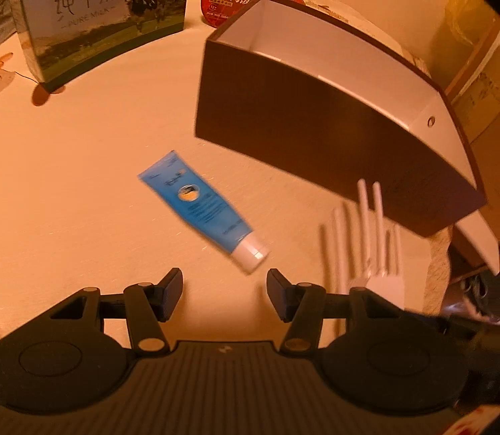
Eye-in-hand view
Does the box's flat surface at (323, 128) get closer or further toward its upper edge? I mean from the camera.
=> Closer
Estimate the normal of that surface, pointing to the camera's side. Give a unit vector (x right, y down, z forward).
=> (-0.27, 0.85, -0.45)
